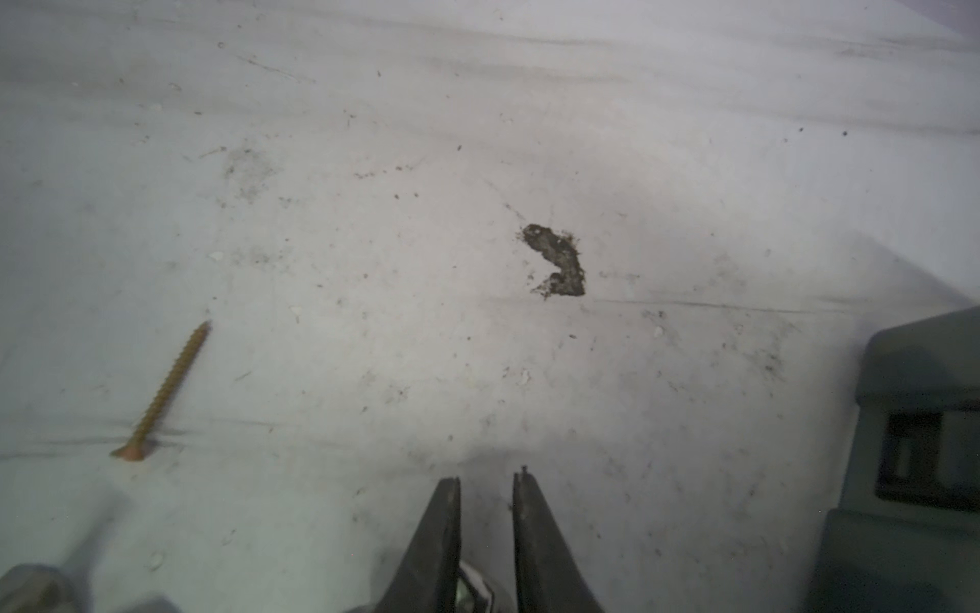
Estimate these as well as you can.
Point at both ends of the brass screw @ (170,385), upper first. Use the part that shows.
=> (208,321) and (125,460)
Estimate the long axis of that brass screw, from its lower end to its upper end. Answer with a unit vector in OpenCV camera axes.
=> x=0.24, y=-0.89, z=0.40
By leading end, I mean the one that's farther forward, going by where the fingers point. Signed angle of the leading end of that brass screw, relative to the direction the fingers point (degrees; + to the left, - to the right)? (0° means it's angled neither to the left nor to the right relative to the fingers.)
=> -18
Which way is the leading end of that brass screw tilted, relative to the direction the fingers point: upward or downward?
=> upward
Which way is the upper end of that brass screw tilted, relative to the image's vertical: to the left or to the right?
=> to the right
